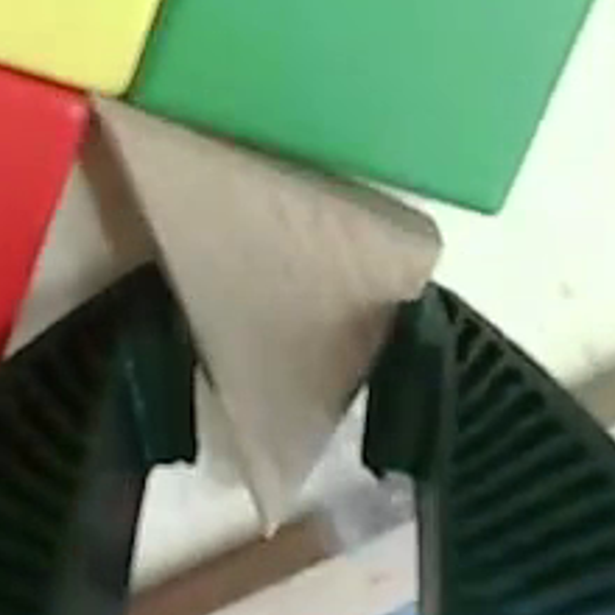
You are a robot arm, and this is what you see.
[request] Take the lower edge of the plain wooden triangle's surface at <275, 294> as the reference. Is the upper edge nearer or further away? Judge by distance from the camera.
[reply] nearer
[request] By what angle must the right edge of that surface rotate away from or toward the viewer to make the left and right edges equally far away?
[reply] turn it 8° toward the viewer
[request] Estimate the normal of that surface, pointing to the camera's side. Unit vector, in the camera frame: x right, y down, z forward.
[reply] x=0.14, y=0.50, z=-0.85
